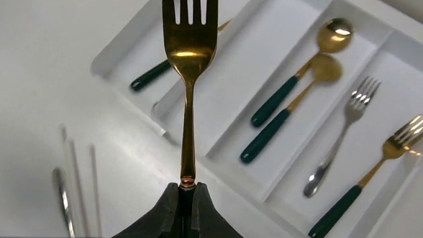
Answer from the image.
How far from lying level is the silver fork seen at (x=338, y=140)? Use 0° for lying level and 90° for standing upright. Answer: 1°
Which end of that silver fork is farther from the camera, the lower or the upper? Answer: upper
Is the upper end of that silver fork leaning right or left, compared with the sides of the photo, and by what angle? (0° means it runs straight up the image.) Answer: right by 29°
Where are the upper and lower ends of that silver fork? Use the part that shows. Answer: (x=373, y=77) and (x=307, y=197)
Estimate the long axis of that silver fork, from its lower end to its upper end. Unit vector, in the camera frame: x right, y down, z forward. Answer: (0.53, -0.80, 0.28)
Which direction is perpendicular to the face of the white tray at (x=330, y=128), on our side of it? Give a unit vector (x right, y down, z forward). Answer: (-0.03, -0.34, -0.94)
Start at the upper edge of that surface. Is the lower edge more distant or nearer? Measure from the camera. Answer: nearer
